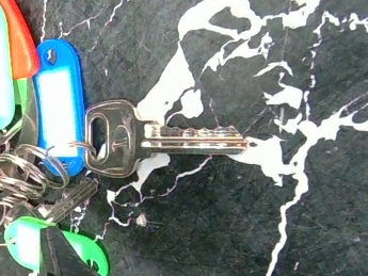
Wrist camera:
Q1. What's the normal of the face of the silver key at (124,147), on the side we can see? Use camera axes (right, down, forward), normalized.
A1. (-0.35, 0.01, -0.94)

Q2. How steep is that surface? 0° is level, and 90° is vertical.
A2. 12°.

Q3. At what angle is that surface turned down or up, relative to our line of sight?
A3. 2° down.

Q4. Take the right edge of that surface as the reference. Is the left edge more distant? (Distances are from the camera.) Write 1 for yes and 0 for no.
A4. 1

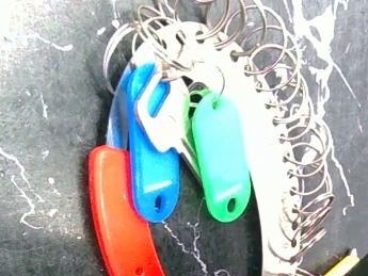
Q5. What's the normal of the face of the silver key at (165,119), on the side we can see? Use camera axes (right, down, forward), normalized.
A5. (0.80, -0.02, -0.60)

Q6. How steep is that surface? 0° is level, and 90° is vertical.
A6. 17°.

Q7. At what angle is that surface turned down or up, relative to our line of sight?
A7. 4° up.

